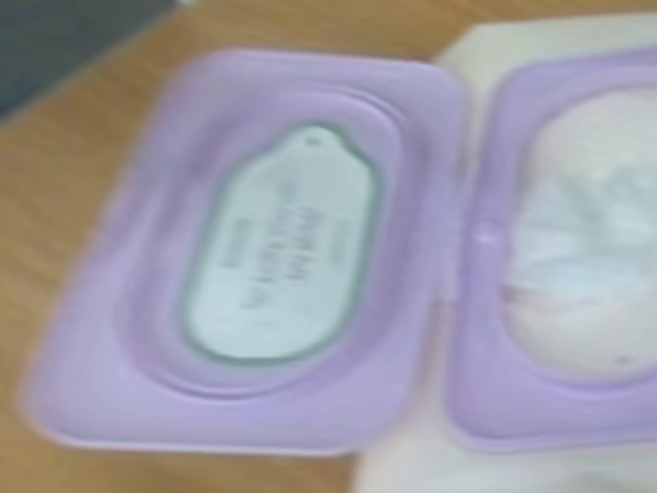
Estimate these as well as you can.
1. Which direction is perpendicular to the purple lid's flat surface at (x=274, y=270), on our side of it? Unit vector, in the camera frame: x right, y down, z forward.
[-0.24, -0.66, -0.71]
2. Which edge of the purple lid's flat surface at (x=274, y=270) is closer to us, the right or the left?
right
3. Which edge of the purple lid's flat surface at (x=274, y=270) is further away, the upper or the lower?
upper
